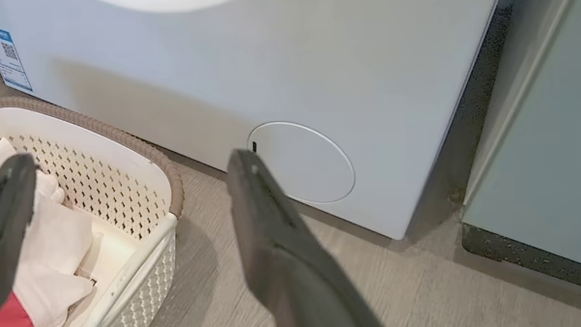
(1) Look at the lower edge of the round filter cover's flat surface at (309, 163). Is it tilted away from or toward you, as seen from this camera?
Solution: away
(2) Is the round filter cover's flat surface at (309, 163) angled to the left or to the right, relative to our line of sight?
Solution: left
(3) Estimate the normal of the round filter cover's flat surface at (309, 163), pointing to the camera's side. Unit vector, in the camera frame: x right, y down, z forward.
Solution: (-0.37, 0.70, -0.62)
